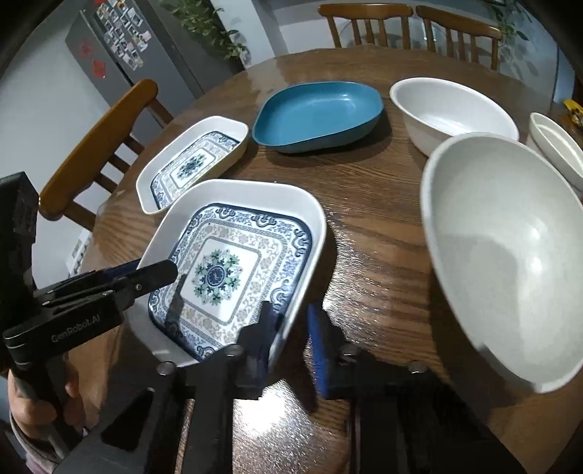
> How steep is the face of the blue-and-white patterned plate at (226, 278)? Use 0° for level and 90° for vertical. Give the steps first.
Normal (right, down, forward): [-0.24, -0.47, -0.85]
Up: [-0.28, -0.49, -0.82]
Result: 3°
